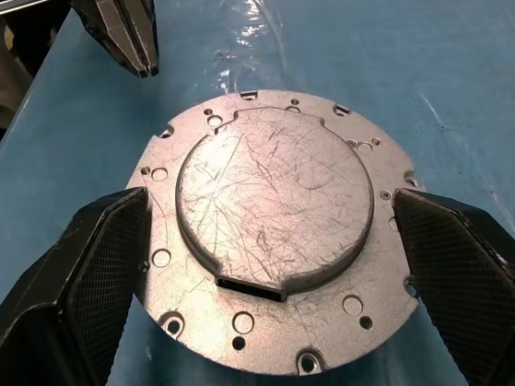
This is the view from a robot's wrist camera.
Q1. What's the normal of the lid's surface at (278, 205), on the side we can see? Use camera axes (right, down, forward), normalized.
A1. (0.05, -0.55, -0.83)

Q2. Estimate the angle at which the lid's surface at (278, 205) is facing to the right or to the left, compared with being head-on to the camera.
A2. 7° right

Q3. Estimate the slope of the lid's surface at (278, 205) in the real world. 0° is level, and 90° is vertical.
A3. 5°

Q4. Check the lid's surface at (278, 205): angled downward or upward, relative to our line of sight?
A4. up

